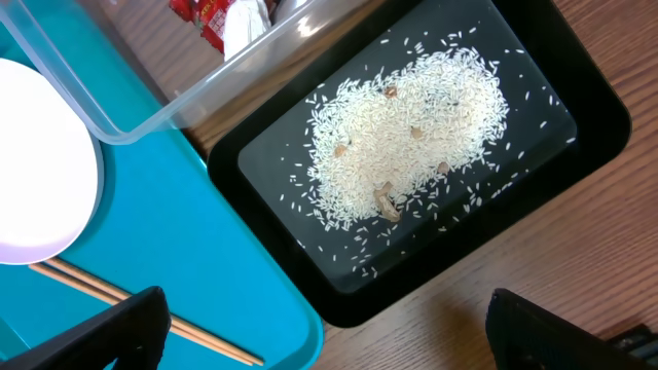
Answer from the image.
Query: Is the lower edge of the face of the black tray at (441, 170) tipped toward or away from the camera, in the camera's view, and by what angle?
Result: Away by 7 degrees.
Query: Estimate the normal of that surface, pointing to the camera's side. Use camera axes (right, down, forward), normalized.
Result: (-0.08, 0.16, -0.98)
